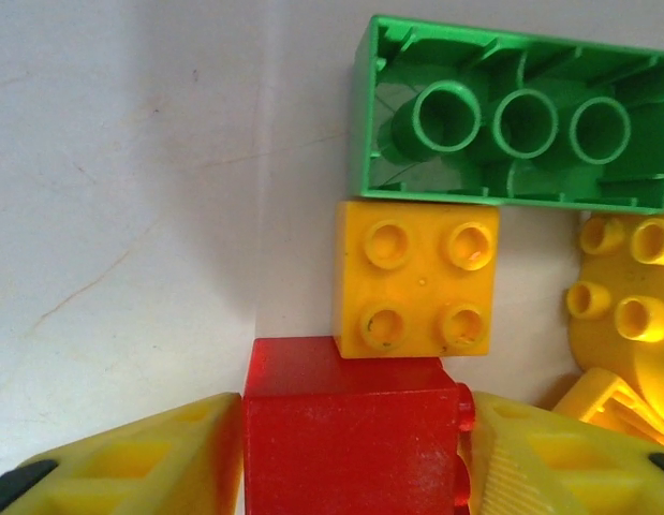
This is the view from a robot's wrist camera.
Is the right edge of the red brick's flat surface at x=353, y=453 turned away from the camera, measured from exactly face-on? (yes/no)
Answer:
Yes.
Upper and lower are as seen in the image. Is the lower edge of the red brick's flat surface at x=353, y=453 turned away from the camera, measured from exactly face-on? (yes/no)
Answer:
Yes.
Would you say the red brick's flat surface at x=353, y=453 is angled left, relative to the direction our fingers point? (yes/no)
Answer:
No.
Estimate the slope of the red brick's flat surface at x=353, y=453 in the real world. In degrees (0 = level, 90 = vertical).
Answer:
3 degrees.
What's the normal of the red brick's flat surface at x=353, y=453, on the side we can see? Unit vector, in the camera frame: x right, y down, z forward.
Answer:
[0.09, 0.08, -0.99]
